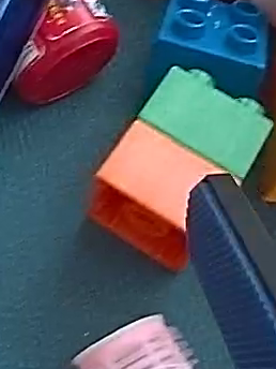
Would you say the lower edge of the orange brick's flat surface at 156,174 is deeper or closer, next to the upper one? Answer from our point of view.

Closer.

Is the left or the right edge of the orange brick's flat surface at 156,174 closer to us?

The left edge.

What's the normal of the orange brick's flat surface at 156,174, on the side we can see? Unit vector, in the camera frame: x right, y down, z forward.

[0.13, -0.35, -0.93]

